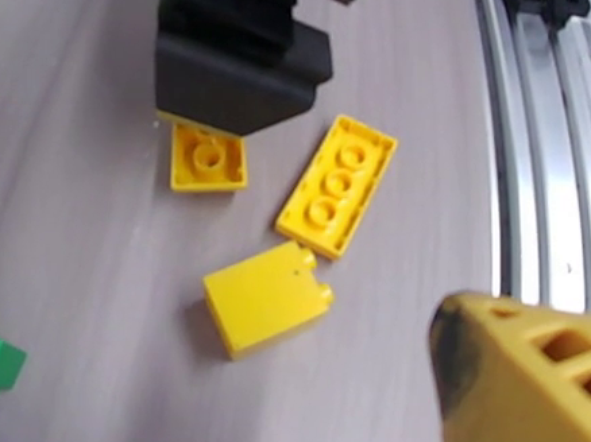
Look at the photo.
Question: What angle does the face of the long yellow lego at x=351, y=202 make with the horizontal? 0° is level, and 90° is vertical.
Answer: 2°

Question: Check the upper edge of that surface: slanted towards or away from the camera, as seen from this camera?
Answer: Away

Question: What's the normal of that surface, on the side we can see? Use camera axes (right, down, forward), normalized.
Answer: (0.14, -0.34, -0.93)

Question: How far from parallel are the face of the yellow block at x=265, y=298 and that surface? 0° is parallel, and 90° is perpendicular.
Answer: 1°

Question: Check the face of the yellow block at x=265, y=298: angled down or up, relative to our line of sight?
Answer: Up

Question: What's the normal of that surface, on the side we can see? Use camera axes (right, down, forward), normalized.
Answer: (0.13, -0.36, -0.92)

